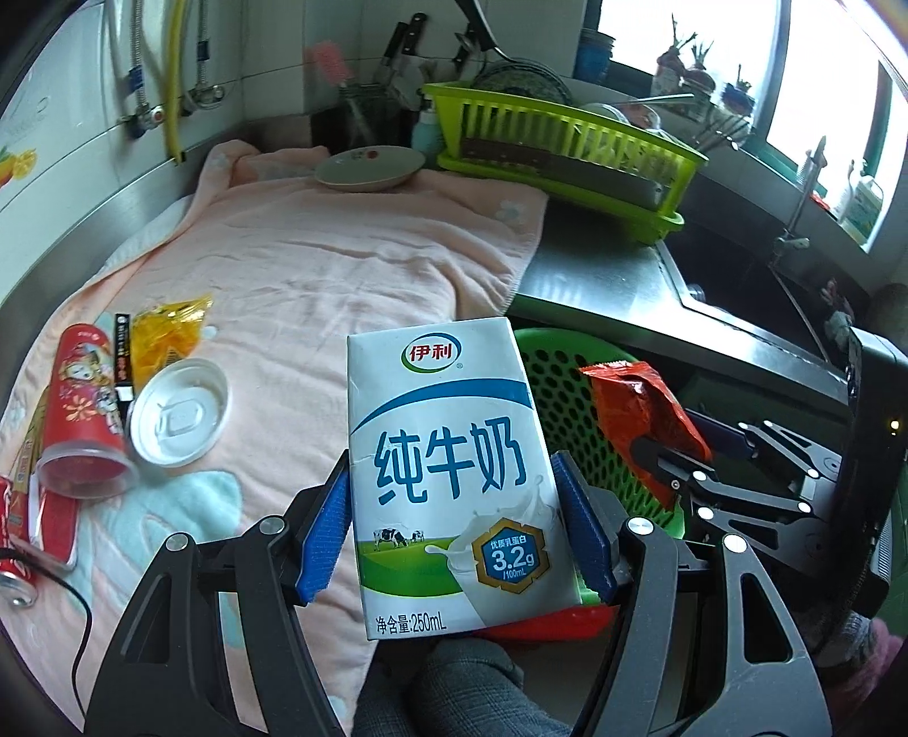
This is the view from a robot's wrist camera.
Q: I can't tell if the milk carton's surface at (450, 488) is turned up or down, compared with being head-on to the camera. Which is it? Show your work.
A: Normal (right, down, forward): [0.00, -0.51, -0.86]
Result: Up
